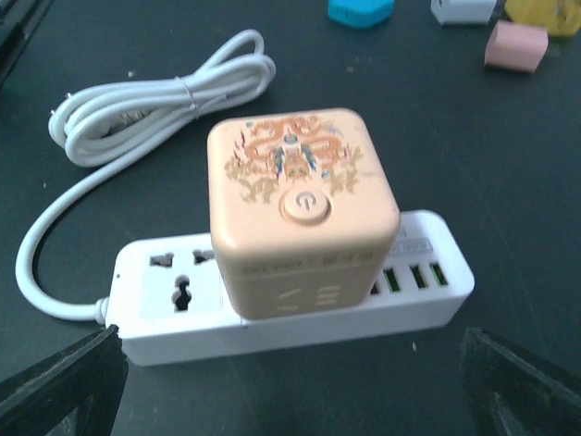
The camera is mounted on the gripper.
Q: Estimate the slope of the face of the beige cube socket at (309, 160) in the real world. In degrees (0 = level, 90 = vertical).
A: 6 degrees.
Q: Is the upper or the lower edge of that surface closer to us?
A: The lower edge.
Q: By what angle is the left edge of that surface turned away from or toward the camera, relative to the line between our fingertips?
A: Toward the camera by 2 degrees.
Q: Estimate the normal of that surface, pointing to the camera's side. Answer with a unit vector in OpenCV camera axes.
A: (0.04, -0.57, -0.82)
